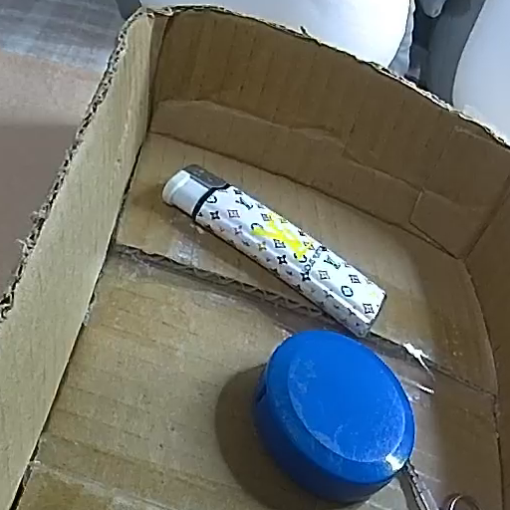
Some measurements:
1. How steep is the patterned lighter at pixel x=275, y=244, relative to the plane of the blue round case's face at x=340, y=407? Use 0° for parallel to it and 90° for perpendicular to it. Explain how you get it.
Ends: right x=375, y=320; left x=169, y=176
Axis, left to right (right, down, forward): x=0.83, y=0.54, z=-0.13
Other normal: x=0.36, y=-0.71, z=-0.61
Result: 0 degrees
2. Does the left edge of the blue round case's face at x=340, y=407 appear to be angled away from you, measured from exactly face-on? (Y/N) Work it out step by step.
Normal (right, down, forward): x=0.36, y=-0.71, z=-0.61
Result: N
